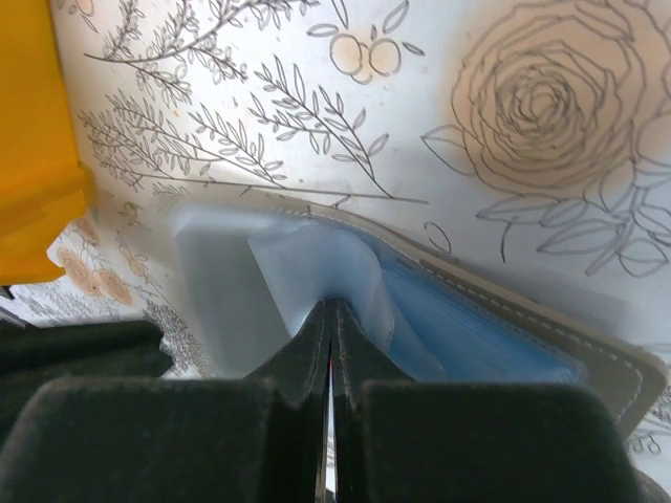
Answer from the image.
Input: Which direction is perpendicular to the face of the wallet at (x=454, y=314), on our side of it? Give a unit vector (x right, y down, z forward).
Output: (-0.44, 0.40, -0.80)
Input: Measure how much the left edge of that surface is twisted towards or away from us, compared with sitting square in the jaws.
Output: 26° away from us
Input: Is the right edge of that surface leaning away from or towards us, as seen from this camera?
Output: towards us
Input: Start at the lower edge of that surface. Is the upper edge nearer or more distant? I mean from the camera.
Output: nearer
